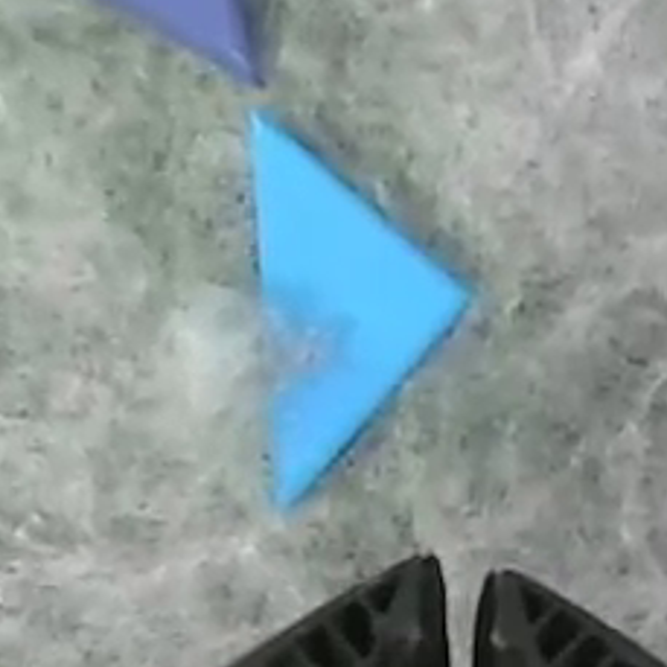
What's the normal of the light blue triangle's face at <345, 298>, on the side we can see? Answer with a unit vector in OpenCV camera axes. (-0.18, -0.04, -0.98)
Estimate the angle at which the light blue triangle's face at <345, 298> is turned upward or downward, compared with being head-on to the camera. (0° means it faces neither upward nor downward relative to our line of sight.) upward by 4 degrees
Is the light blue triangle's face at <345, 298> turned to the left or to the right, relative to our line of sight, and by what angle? to the left by 10 degrees
